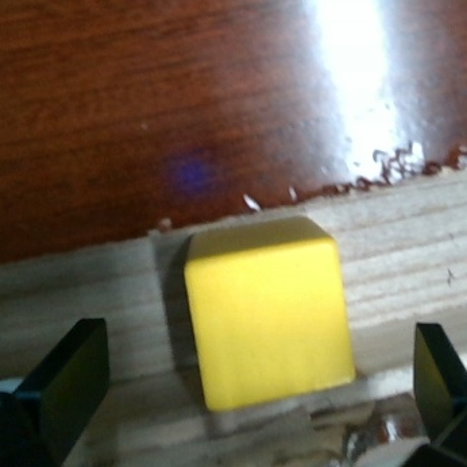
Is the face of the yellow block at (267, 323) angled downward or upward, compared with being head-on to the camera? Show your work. Normal (right, down, forward): [0.05, 0.15, -0.99]
Result: downward
